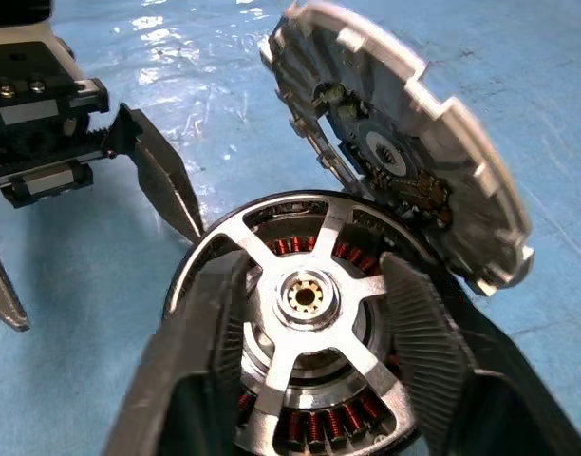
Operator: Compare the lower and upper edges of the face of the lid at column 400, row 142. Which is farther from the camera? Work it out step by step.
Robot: Normal (right, down, forward): (-0.76, 0.65, -0.03)
Result: The lower edge
